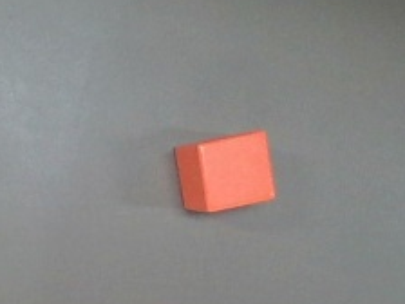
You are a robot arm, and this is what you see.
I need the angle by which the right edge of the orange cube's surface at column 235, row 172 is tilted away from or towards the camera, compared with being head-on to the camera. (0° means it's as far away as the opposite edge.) 23 degrees away from the camera
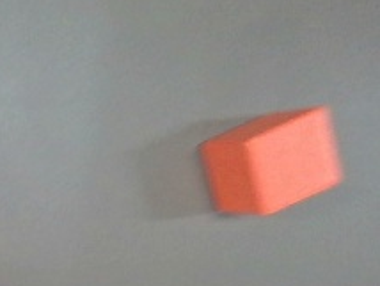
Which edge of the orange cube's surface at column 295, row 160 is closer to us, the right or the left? The left edge
